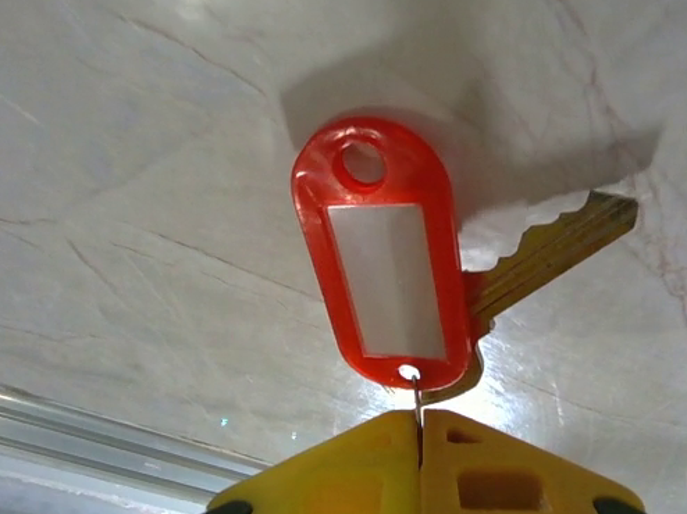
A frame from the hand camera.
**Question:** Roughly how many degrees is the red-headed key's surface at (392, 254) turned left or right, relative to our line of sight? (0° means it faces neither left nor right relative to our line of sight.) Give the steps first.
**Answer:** Normal (right, down, forward): x=-0.21, y=0.66, z=-0.72
Result: left by 11 deg

